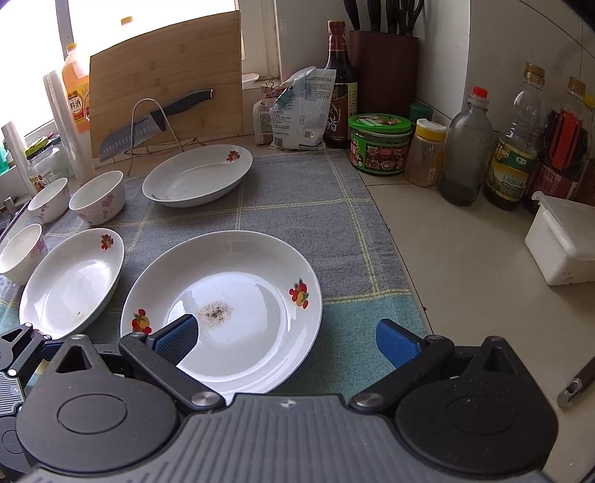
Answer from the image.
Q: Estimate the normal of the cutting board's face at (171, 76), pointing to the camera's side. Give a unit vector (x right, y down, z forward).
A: [-0.03, 0.36, -0.93]
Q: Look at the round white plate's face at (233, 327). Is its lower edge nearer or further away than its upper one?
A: Nearer.
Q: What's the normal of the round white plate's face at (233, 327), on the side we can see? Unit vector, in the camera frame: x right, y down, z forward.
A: [-0.05, -0.72, -0.69]
